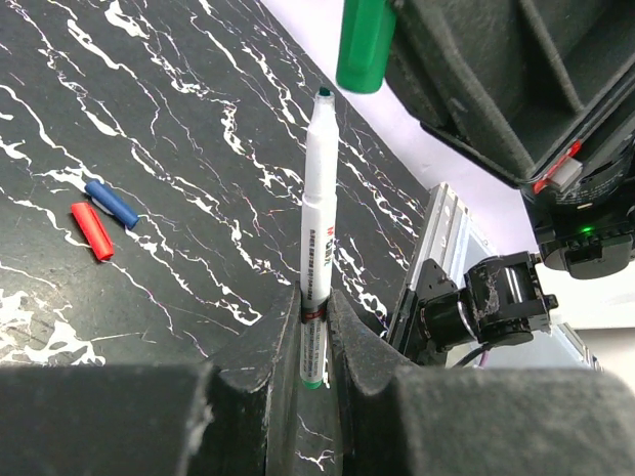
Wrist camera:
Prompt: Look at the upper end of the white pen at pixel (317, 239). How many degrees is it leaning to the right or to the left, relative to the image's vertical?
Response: 3 degrees to the right.

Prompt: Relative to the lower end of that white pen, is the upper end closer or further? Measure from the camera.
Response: Closer.

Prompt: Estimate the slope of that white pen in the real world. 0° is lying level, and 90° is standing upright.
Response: 47 degrees.

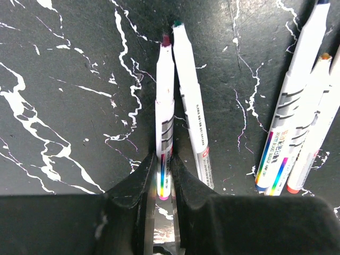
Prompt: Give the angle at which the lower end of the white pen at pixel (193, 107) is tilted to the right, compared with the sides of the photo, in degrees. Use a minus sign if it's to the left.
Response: 10

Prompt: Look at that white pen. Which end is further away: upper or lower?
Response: The lower end.

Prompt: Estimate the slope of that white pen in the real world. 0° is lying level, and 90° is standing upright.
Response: 3 degrees.

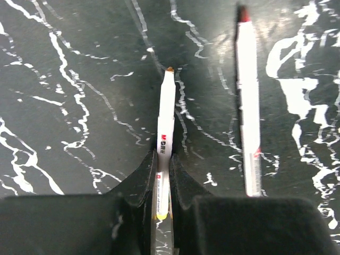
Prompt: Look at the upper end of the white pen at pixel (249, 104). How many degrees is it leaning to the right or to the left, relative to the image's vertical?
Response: 3 degrees to the left.

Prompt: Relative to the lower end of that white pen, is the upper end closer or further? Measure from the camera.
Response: Closer.

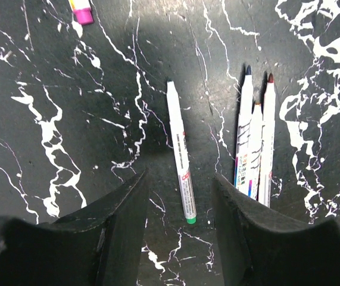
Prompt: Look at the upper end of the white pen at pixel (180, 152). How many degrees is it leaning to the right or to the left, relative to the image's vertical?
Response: 9 degrees to the left.

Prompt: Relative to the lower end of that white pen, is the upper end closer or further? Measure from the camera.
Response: Closer.

